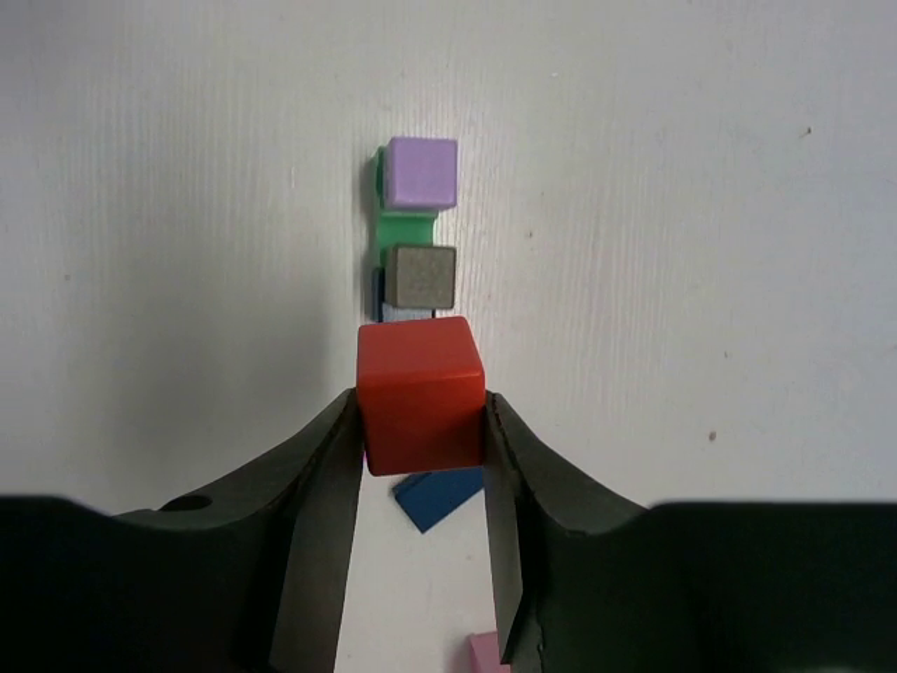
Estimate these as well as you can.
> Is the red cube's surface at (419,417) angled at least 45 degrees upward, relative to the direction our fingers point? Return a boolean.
False
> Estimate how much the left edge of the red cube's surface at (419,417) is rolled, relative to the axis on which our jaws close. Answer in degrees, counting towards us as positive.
6
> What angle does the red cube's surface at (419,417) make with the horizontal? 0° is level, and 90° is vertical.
20 degrees.
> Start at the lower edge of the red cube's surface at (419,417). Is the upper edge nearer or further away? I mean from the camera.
Nearer.
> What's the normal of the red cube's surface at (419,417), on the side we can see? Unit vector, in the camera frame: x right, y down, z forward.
(0.11, 0.44, -0.89)
